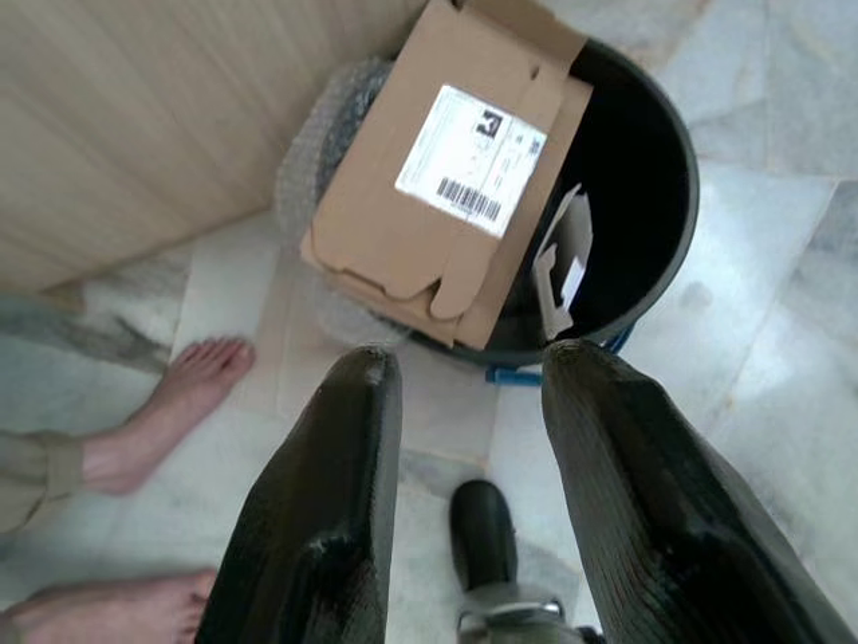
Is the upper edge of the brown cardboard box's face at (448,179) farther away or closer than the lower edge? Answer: Farther away
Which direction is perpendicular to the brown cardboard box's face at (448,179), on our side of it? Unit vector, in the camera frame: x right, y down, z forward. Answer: x=0.11, y=-0.21, z=-0.97
